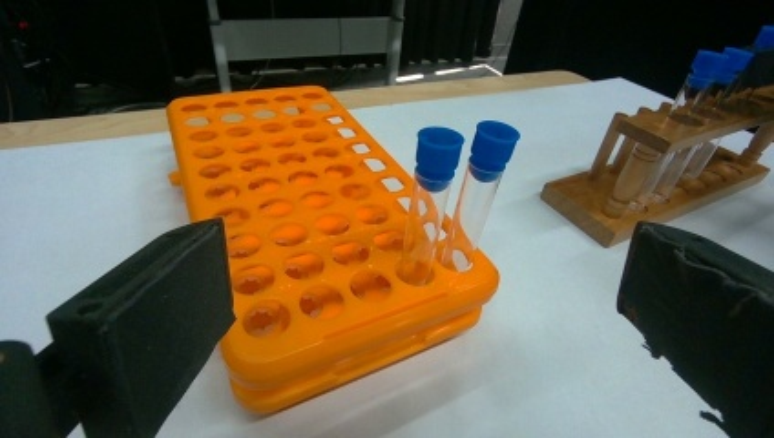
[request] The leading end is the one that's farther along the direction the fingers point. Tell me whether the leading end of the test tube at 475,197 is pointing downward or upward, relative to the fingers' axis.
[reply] Down.
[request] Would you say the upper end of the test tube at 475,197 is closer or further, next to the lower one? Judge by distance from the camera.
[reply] Closer.
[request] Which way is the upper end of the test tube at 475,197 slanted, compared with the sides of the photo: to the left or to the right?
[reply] Right.
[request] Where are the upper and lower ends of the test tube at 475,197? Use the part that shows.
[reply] 499,122 and 452,269
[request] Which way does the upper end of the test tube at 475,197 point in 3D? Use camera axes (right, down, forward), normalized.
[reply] x=0.10, y=-0.74, z=-0.66
